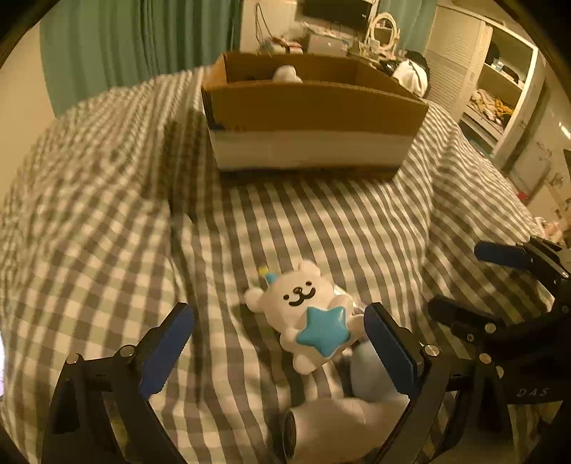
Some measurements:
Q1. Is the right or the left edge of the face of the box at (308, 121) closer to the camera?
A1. Left.

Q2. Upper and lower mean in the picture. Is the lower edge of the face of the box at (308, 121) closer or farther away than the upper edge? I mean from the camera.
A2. Farther away.

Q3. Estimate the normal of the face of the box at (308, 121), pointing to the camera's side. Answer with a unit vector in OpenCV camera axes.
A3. x=0.18, y=0.81, z=-0.55

